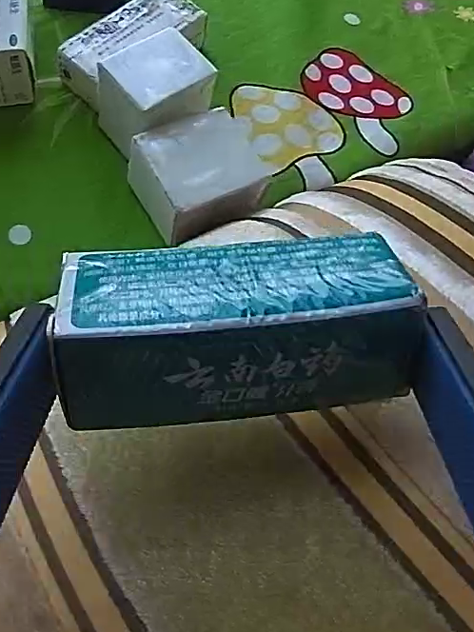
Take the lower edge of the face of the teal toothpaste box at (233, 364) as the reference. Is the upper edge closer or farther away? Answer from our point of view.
Closer
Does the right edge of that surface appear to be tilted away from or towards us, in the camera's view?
Away
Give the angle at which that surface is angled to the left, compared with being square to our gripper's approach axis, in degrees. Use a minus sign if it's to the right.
-7
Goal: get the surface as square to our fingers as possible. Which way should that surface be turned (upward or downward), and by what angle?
Turn it 2° up
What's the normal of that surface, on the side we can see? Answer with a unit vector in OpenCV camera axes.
(0.14, 0.54, -0.83)
